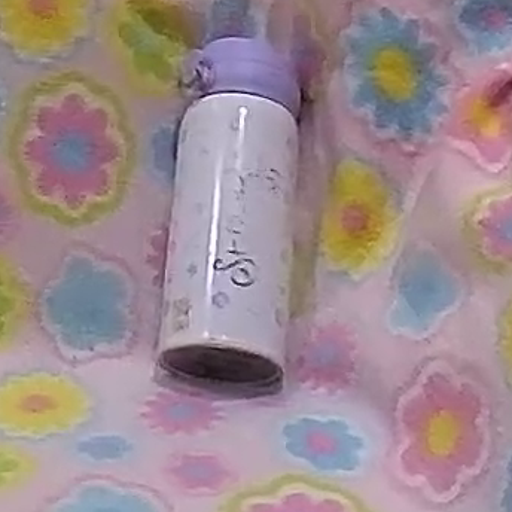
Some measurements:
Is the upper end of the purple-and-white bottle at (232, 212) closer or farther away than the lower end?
farther away
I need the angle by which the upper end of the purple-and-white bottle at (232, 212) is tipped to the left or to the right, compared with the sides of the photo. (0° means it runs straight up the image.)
3° right
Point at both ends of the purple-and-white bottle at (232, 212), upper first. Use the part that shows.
(239, 36) and (222, 391)
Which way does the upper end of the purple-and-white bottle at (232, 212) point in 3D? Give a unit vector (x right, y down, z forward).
(0.05, -0.89, 0.45)
